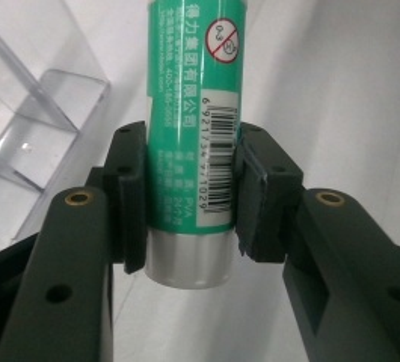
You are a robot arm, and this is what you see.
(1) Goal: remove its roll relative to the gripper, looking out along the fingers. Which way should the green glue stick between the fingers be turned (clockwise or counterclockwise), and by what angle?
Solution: Turn it 1° CW.
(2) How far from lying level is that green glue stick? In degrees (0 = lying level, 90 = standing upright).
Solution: 33°.
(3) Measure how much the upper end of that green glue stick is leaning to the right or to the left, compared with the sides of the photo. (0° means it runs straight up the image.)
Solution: 0°.
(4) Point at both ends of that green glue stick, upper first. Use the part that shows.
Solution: (192, 0) and (192, 289)
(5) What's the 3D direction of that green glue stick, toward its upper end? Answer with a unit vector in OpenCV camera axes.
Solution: [0.00, -0.99, -0.15]
